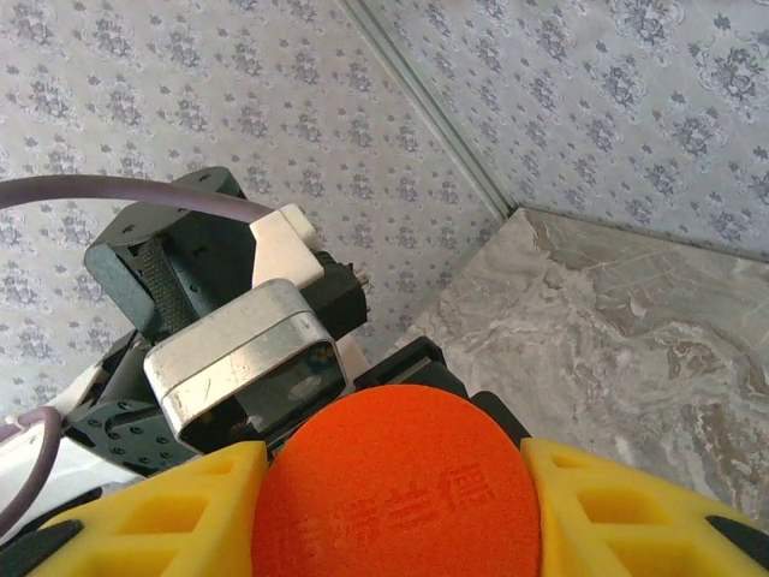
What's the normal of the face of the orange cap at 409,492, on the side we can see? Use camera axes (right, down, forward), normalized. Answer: (-0.18, -0.62, -0.76)
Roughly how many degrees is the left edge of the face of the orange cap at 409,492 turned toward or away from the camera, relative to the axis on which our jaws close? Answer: Away from the camera by 9 degrees
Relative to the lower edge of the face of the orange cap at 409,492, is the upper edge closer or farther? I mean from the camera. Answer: Farther
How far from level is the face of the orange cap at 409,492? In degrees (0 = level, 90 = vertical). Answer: 31 degrees
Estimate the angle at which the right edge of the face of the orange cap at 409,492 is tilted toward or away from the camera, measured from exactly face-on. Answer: Toward the camera by 8 degrees
